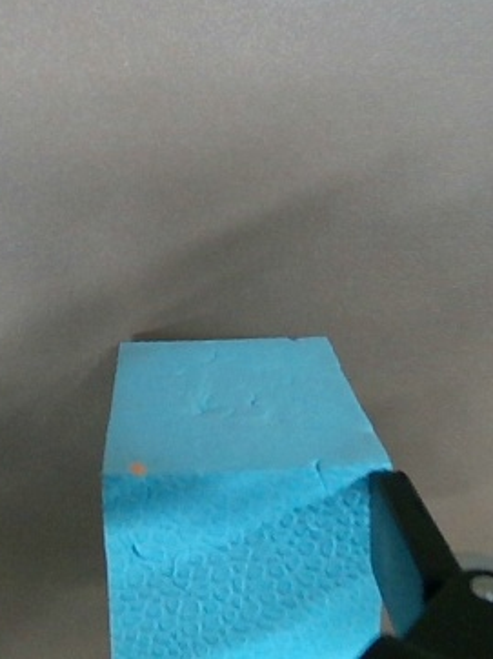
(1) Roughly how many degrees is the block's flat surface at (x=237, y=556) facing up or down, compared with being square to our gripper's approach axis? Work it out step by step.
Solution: Normal (right, down, forward): (0.03, 0.38, -0.92)
Fingers: (-0.06, -0.26, 0.96)
Result: down by 7 degrees
